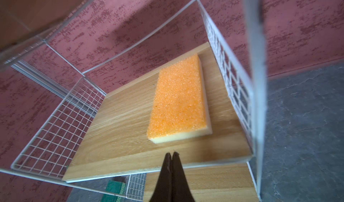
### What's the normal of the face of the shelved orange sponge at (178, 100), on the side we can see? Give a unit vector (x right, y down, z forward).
[-0.49, -0.57, -0.66]

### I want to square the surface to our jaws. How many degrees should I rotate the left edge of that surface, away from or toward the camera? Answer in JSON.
{"turn": "toward", "degrees": 30}

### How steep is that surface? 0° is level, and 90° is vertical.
1 degree.

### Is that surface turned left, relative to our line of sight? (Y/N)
Y

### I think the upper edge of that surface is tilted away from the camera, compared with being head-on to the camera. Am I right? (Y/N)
Y

